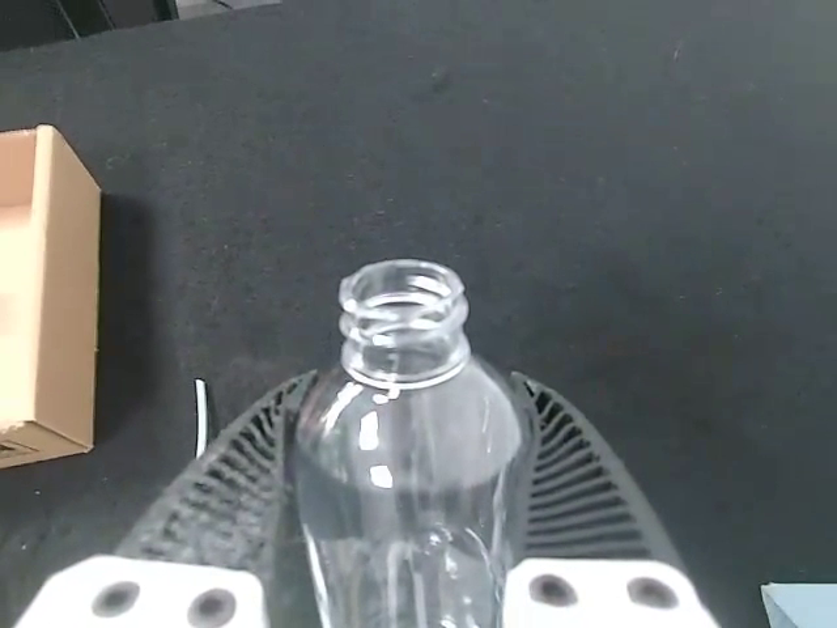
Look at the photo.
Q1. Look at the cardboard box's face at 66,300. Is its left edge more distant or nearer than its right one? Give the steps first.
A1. Normal (right, down, forward): [0.98, -0.19, 0.08]
Result: Nearer.

